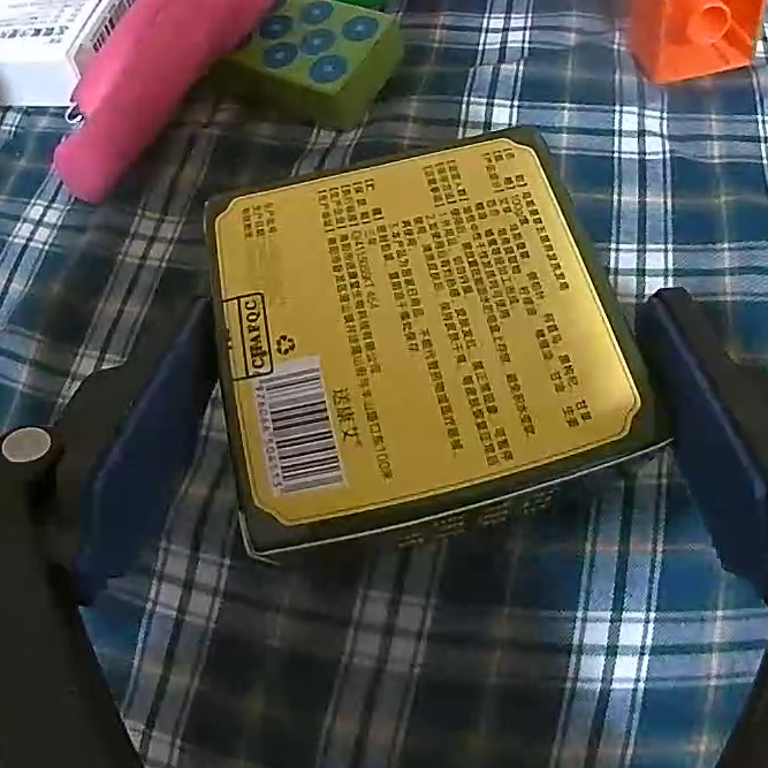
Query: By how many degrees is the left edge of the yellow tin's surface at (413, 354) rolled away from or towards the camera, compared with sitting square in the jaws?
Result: Away by 2 deg
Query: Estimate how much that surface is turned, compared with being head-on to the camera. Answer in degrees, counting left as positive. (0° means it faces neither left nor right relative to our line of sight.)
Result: 3
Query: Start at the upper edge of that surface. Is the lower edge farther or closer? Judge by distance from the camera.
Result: Closer
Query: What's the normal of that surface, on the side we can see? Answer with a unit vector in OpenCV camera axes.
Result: x=-0.09, y=-0.32, z=-0.94
